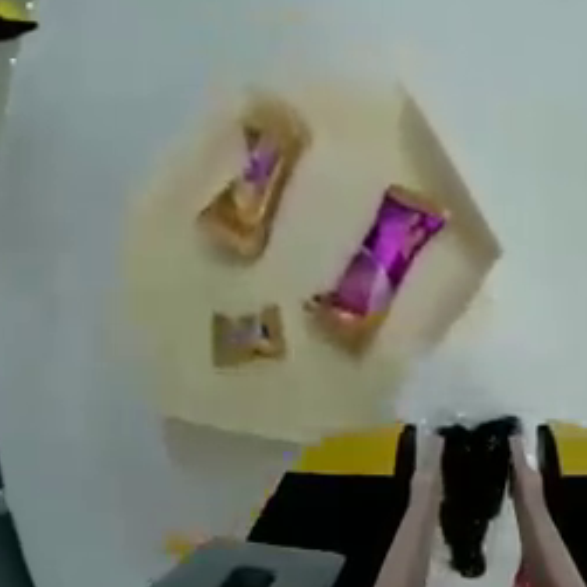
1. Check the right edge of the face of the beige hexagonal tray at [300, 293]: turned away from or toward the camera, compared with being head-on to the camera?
Toward.
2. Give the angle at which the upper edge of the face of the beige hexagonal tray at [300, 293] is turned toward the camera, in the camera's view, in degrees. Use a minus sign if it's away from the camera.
-18
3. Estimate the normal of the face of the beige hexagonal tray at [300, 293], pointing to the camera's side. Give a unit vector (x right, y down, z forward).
[-0.30, -0.30, -0.91]
